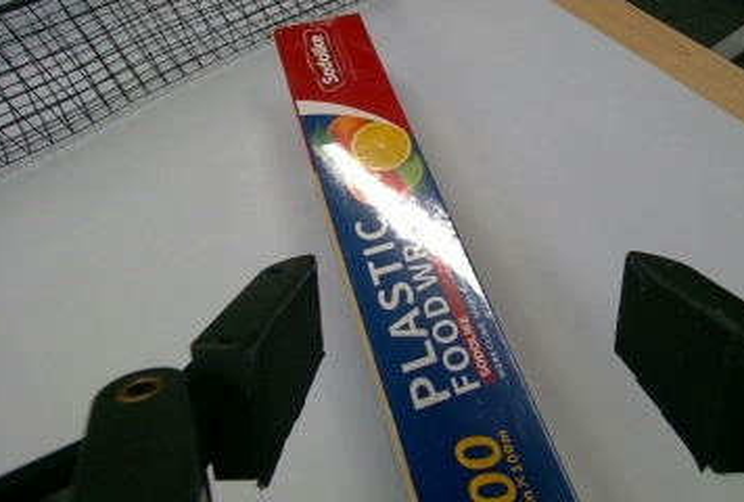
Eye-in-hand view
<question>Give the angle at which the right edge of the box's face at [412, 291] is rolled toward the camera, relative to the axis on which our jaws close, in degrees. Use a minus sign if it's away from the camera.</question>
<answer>0</answer>
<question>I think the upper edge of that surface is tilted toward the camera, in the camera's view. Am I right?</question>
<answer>no</answer>
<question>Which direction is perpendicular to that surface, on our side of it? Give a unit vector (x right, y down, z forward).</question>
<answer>[-0.11, -0.47, -0.87]</answer>
